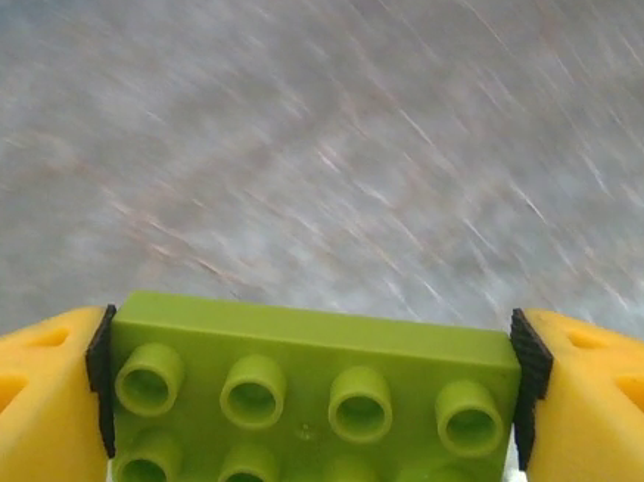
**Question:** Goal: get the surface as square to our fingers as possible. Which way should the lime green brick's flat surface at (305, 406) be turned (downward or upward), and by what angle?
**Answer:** Turn it down by 17 deg

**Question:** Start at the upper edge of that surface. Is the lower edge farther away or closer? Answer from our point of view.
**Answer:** Farther away

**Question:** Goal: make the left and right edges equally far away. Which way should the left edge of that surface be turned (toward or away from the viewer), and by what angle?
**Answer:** Turn it toward the viewer by 6 deg

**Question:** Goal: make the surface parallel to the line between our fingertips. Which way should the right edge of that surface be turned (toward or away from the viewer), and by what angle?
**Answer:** Turn it away from the viewer by 4 deg

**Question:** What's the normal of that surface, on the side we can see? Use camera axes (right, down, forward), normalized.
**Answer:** (-0.06, 0.34, -0.94)

